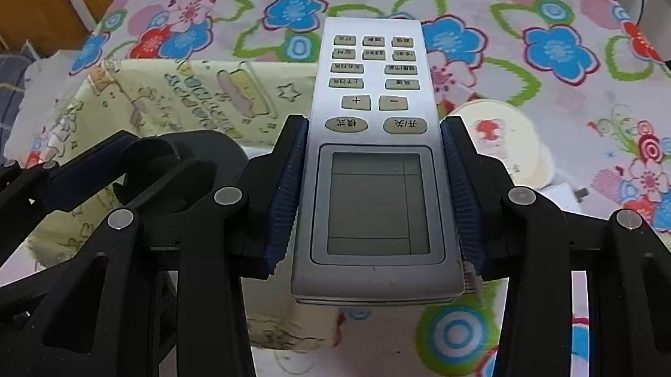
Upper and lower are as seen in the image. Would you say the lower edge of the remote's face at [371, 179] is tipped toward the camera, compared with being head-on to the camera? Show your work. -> Normal (right, down, forward): x=-0.04, y=-0.48, z=-0.88
Result: yep
